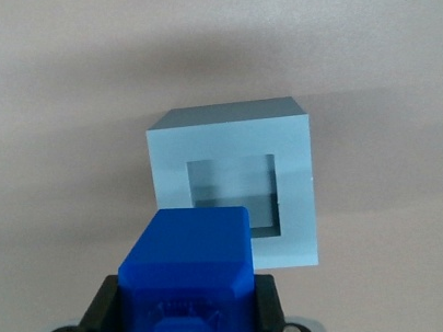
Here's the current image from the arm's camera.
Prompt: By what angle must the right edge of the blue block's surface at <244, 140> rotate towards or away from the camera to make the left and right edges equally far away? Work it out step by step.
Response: Normal (right, down, forward): x=-0.06, y=0.25, z=-0.97
Result: 0 deg

